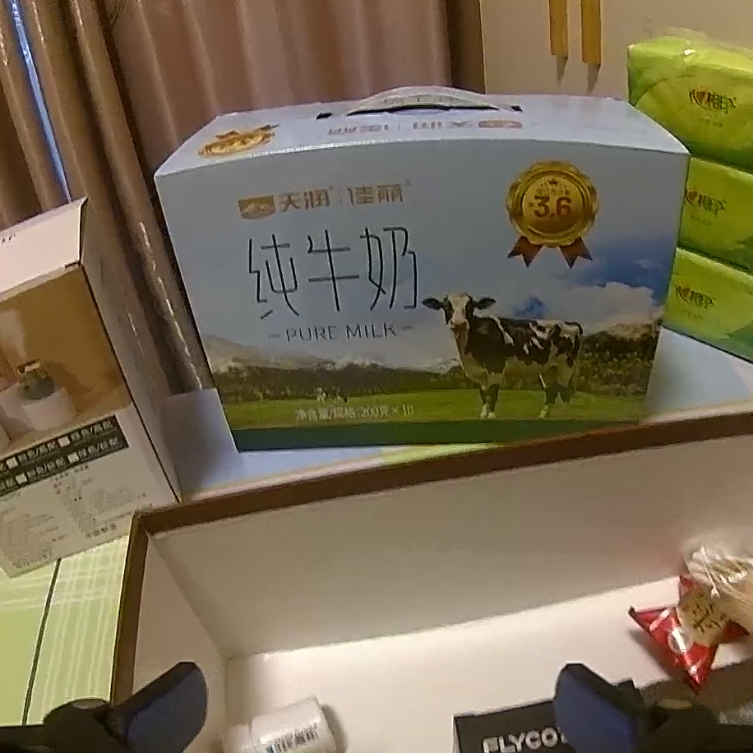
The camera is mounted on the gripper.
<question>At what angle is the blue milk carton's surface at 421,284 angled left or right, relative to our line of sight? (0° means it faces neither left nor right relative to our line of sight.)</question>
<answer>0 degrees</answer>
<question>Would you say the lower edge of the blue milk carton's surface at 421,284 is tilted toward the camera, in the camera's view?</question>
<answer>no</answer>
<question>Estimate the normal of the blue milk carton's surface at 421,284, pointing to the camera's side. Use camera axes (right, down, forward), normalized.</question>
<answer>[-0.05, 0.58, -0.81]</answer>
